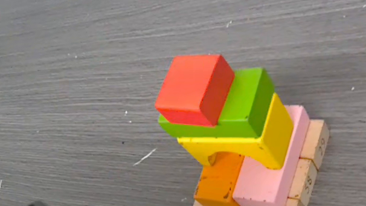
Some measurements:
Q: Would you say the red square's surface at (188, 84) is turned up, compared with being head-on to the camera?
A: Yes.
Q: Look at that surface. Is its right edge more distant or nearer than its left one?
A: Nearer.
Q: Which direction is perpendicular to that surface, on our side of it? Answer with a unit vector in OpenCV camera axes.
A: x=-0.55, y=-0.56, z=-0.62
